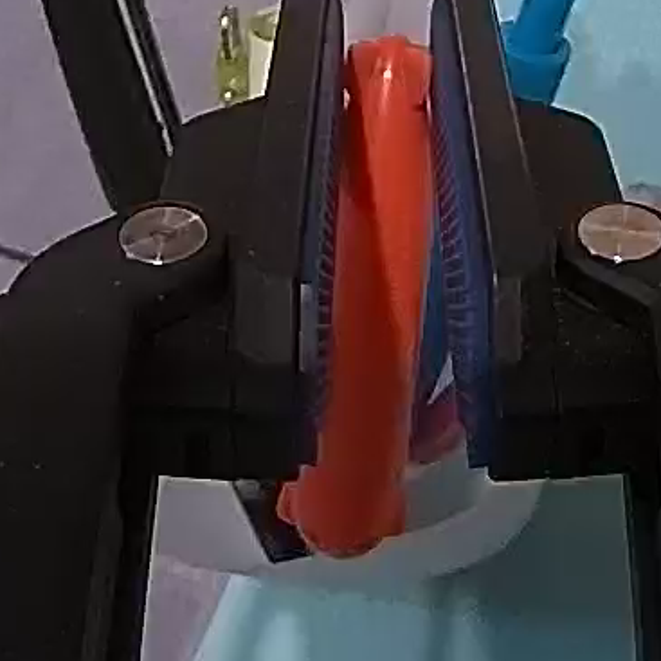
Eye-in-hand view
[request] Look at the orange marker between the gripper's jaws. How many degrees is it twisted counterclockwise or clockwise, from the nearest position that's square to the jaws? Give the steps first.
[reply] Ends: upper column 404, row 37; lower column 353, row 557
Axis, lower to upper (right, down, forward): x=0.08, y=-0.93, z=-0.35
Fingers: x=0.04, y=-0.72, z=0.70
Result: 5° clockwise.
